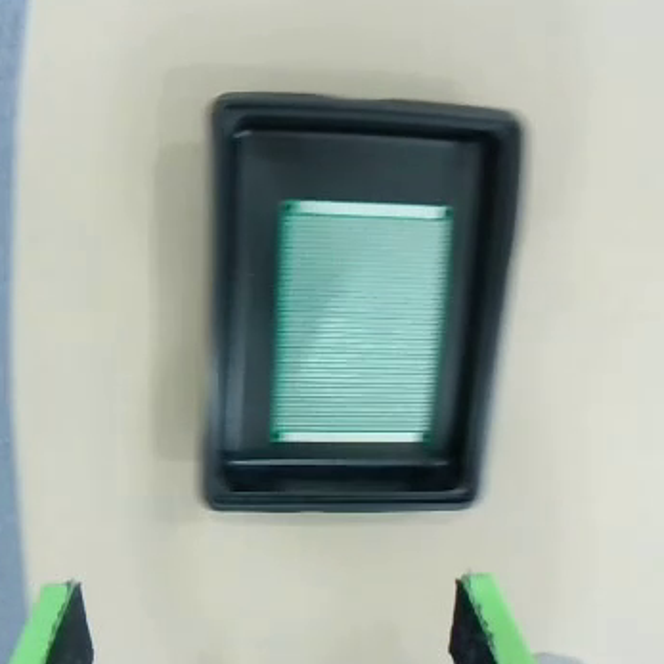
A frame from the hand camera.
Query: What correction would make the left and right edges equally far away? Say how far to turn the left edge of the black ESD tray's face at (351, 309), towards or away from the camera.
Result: Turn it 8° away from the camera
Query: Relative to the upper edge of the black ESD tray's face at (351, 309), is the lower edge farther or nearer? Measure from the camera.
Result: Farther
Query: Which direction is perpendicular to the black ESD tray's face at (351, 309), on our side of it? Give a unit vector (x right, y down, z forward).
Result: x=0.11, y=0.25, z=-0.96
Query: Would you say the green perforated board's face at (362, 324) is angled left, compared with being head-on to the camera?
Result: No
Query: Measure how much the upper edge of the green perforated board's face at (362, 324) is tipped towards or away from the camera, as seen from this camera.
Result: 14° towards the camera
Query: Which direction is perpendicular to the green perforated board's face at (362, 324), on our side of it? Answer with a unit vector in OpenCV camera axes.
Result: x=0.10, y=0.25, z=-0.96
